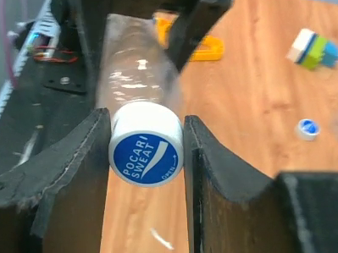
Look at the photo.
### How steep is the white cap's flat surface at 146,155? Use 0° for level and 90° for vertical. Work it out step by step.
Normal (right, down, forward): x=-0.01, y=0.53, z=-0.85
Up: x=0.18, y=-0.54, z=-0.83
Result: 65 degrees

